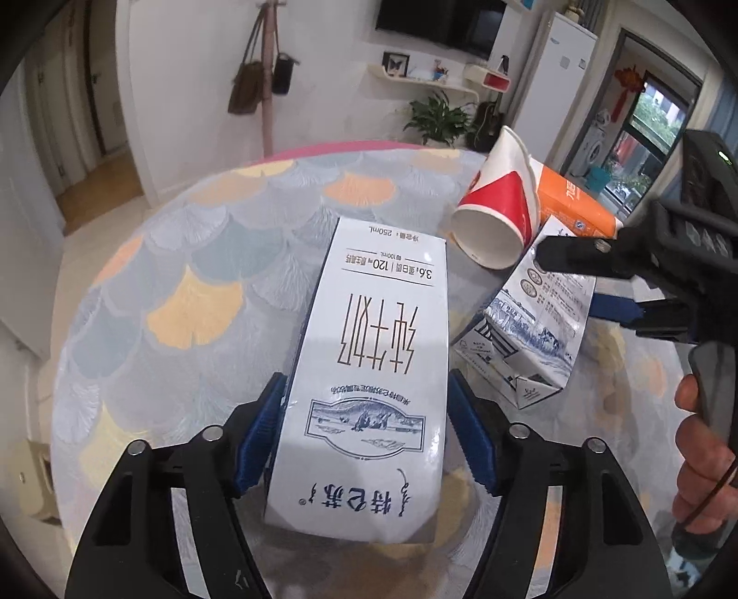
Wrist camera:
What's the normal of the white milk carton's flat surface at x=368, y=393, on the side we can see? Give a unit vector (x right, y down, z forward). (0.11, -0.49, -0.86)
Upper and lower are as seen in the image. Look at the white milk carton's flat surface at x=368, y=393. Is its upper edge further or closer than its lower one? Further
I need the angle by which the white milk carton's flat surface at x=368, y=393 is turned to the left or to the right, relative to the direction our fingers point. 8 degrees to the right
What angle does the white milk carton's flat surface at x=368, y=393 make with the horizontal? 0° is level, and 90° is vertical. 5 degrees
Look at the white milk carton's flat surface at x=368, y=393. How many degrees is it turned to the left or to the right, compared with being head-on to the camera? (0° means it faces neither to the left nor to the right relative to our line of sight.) 7 degrees to the right
